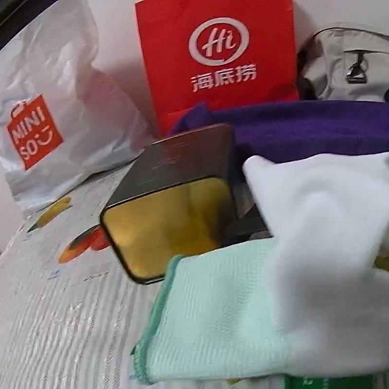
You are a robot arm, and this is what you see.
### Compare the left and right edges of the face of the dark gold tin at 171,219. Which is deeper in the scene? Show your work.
Normal (right, down, forward): x=-0.09, y=0.46, z=-0.88
Result: Left

